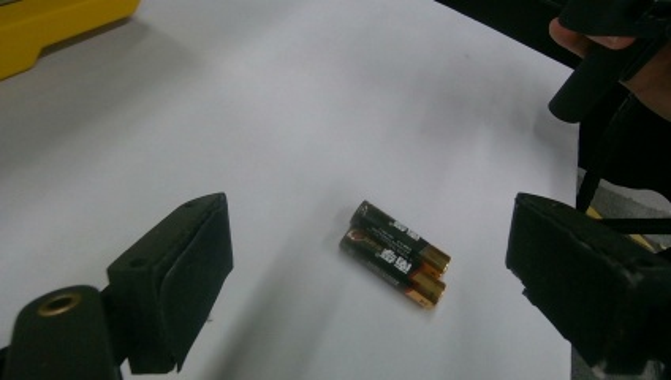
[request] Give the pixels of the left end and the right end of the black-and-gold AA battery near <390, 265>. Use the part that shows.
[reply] <344, 235> and <440, 298>
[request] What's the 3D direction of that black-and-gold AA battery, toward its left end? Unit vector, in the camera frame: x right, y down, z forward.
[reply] (-0.83, -0.54, 0.11)
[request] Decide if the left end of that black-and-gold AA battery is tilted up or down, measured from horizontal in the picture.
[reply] Up
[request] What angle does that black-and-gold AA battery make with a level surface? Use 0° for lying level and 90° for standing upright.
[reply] 1°
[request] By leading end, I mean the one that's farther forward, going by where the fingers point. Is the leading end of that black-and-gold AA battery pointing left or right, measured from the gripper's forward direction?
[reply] Left
